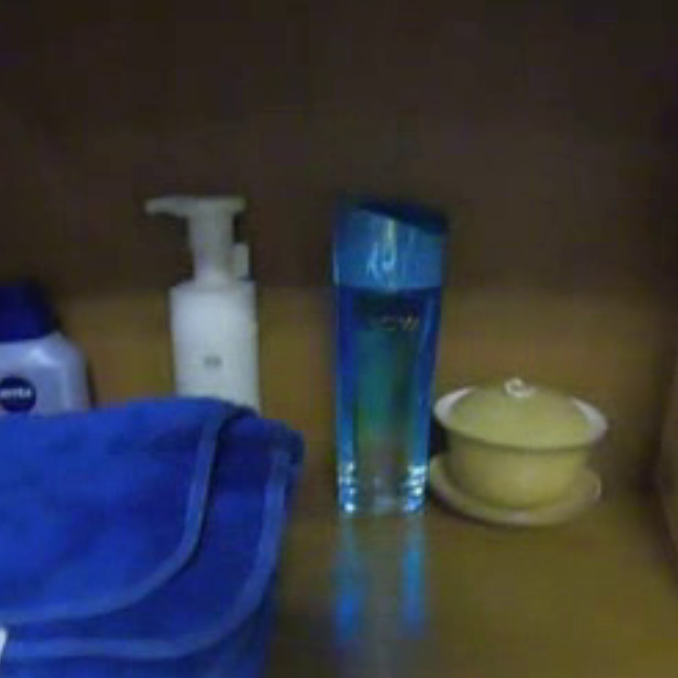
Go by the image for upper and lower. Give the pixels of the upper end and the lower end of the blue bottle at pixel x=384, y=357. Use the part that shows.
x=392, y=202 and x=377, y=514
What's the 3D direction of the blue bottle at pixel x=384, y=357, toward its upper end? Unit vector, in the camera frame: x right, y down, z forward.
x=0.00, y=-0.93, z=-0.37
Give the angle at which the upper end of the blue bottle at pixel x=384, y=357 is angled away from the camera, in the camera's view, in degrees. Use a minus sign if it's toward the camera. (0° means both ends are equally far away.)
-24
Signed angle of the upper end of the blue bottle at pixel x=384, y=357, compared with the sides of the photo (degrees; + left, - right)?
-3
